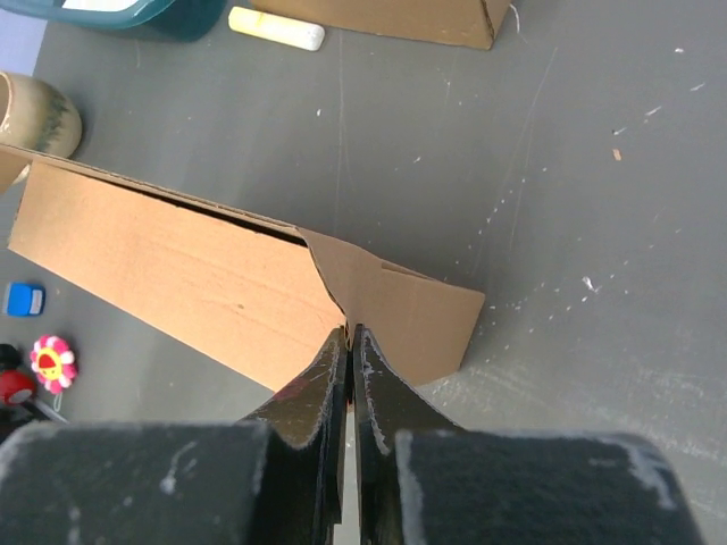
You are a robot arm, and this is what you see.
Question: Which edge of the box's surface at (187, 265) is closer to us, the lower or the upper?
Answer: lower

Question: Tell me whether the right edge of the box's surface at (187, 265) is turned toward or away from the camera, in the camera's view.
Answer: toward

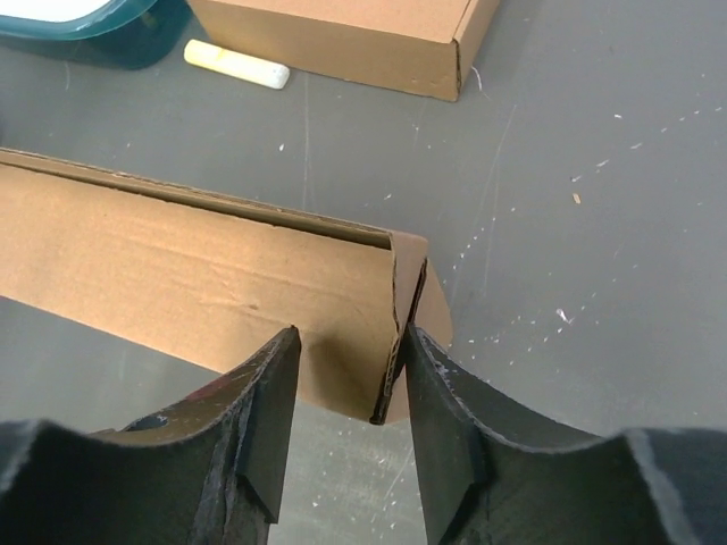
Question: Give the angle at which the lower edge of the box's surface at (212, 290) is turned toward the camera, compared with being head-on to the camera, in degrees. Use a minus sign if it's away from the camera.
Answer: 11

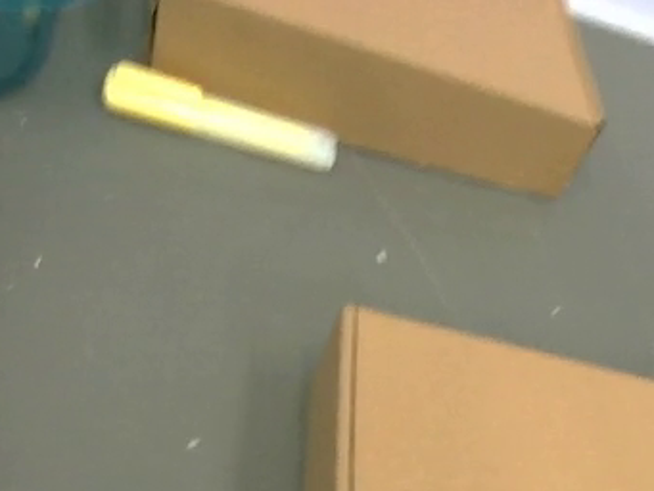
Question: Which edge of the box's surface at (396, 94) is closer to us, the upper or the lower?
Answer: upper

